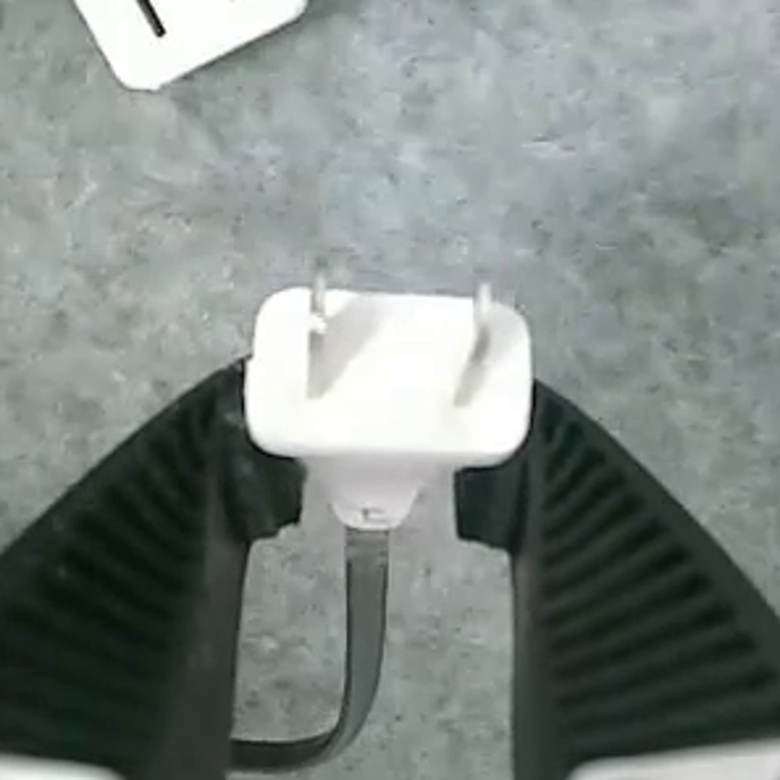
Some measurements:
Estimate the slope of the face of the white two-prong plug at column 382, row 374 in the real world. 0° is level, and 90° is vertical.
46 degrees
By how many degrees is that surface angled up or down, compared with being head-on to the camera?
22 degrees up
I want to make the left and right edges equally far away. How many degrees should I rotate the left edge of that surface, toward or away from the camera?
turn it 2 degrees toward the camera
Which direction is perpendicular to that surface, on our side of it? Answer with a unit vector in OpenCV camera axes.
(-0.03, -0.35, -0.93)
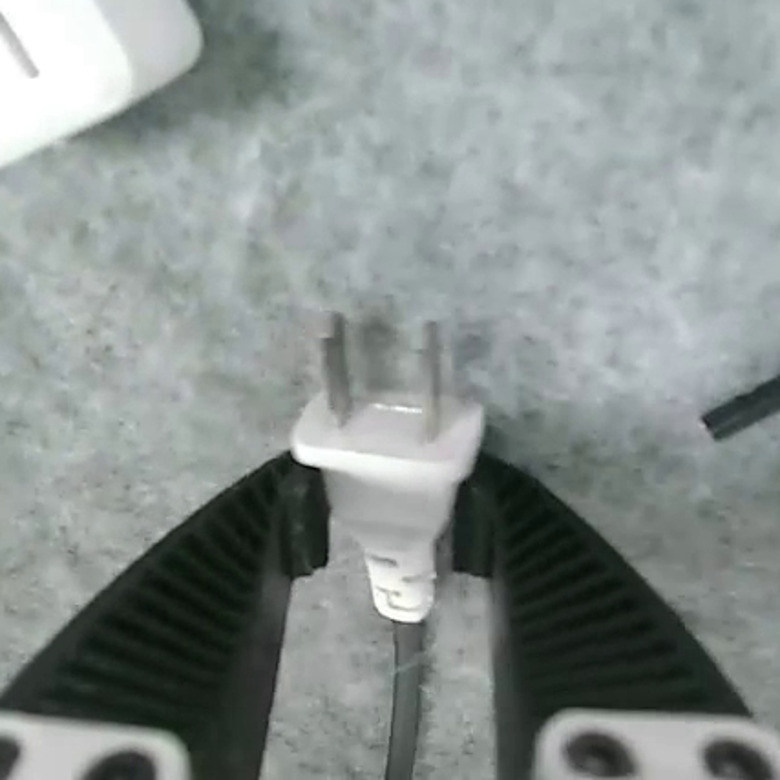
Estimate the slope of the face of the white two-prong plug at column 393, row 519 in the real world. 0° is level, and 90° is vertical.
11 degrees
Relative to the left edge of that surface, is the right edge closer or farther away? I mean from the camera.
closer
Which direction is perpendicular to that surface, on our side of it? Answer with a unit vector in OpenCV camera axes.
(-0.14, 0.70, -0.70)
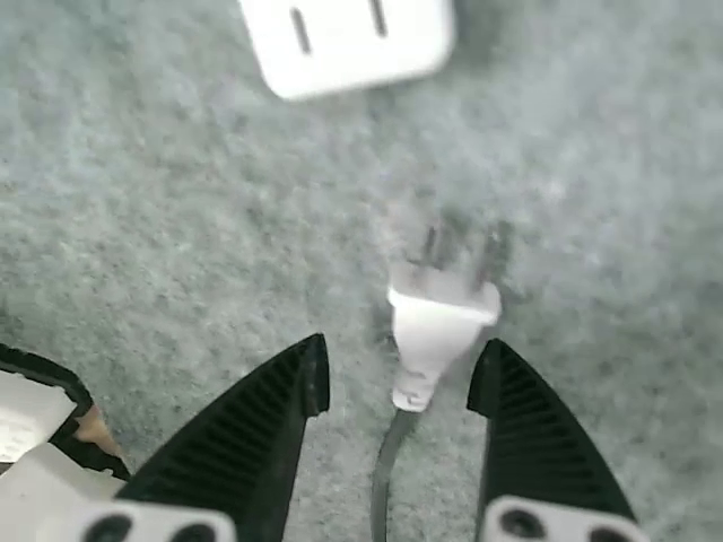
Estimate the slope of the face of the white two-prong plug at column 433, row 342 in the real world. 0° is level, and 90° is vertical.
6 degrees
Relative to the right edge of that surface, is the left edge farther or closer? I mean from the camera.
farther
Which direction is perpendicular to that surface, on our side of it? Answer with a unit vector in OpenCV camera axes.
(-0.24, 0.63, -0.74)
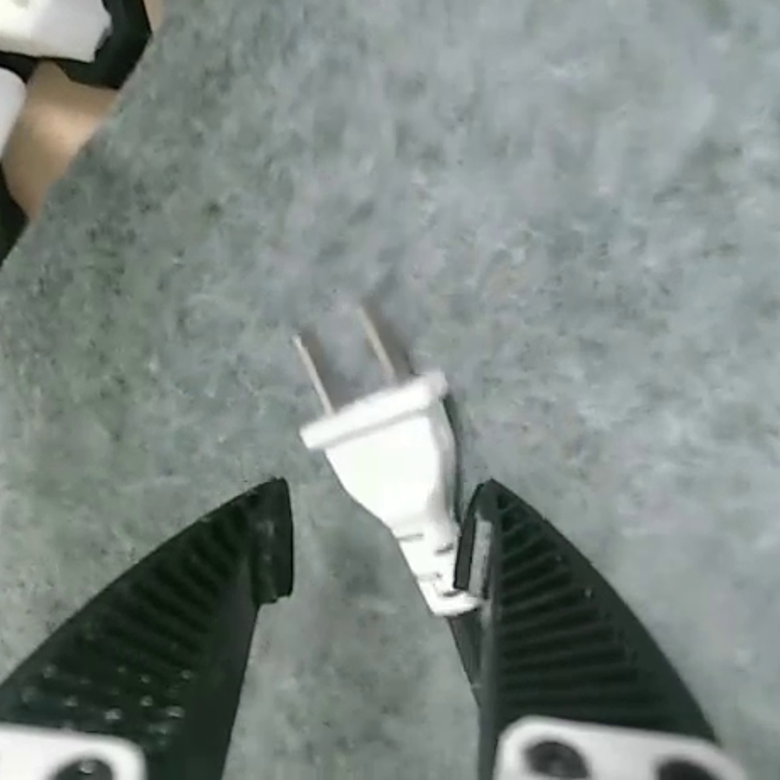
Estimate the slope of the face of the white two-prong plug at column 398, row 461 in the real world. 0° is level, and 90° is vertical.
2 degrees
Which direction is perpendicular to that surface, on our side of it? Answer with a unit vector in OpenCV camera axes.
(-0.39, 0.11, -0.91)
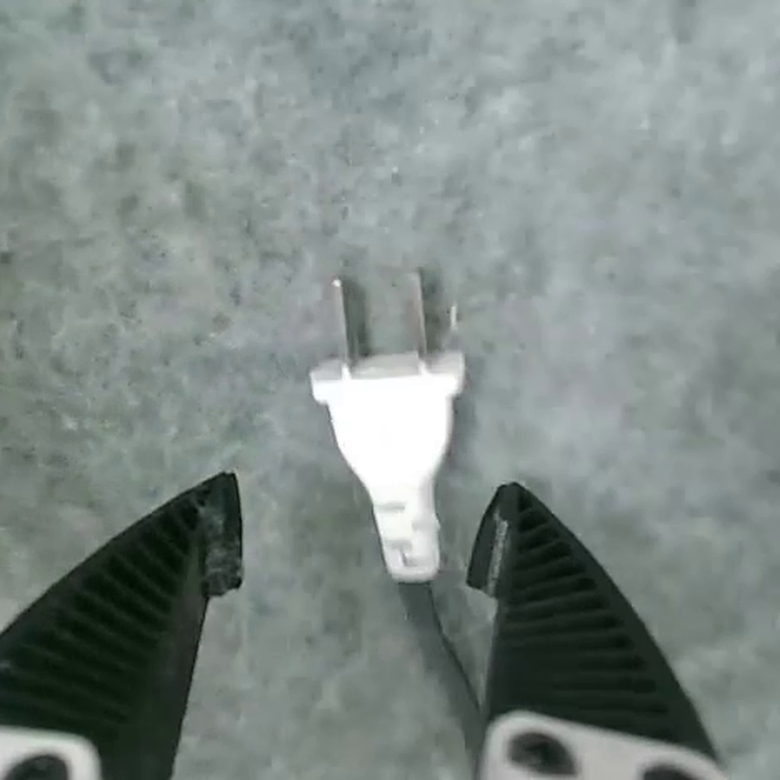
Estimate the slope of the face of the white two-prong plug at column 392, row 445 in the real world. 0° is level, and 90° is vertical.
1 degree
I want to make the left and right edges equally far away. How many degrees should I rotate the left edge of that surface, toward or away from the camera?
turn it 5 degrees toward the camera
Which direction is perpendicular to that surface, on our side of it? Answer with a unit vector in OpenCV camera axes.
(-0.07, 0.41, -0.91)
